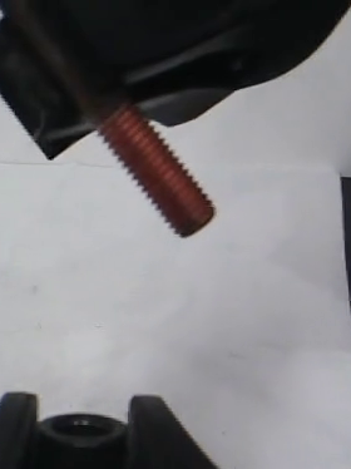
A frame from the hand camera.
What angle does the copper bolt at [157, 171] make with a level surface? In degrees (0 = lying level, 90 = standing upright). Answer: 54 degrees
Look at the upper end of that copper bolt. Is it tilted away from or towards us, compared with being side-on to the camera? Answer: towards
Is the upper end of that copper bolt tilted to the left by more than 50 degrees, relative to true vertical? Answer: no
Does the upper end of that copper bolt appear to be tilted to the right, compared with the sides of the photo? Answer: no
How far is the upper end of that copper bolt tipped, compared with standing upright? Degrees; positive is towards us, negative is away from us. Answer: -6
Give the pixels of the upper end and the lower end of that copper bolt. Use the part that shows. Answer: [111, 114] and [202, 226]
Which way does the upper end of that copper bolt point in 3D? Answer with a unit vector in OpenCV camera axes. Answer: x=-0.61, y=-0.74, z=-0.30
